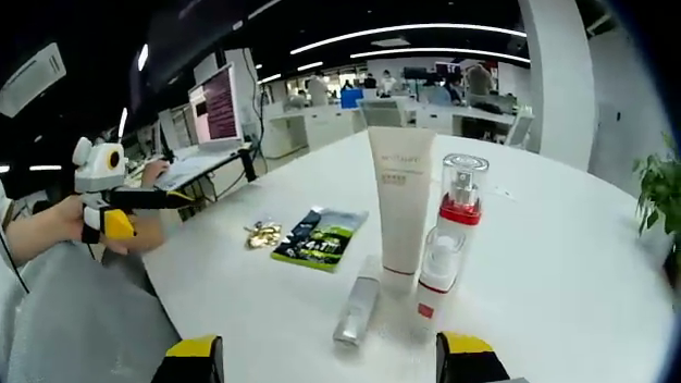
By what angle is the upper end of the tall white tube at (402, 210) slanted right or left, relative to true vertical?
Left by 1°.
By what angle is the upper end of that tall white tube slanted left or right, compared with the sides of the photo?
0°.
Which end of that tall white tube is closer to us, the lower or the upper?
Upper.
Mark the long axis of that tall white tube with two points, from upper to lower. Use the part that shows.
(399, 126) and (398, 294)
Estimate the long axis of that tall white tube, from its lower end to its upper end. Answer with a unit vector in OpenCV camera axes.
x=-0.12, y=-0.93, z=-0.34
